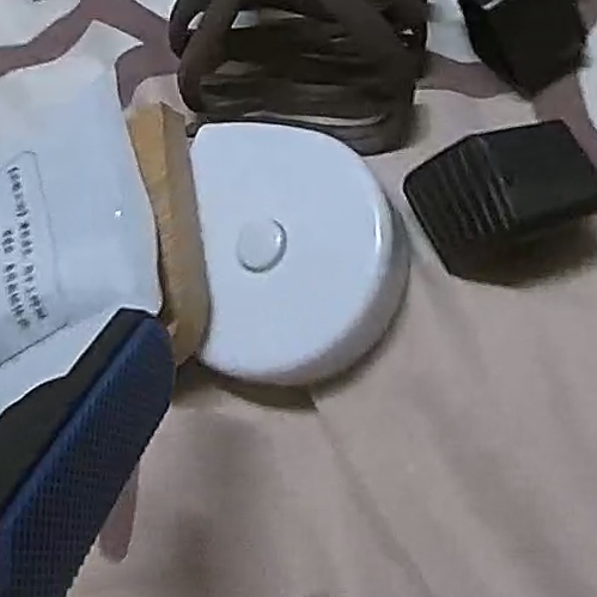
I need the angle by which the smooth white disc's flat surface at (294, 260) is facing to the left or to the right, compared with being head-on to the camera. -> 13° left.
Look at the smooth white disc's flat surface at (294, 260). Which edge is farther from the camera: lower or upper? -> Upper.
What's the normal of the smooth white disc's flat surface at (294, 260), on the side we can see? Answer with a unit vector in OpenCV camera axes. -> [-0.22, -0.24, -0.95]
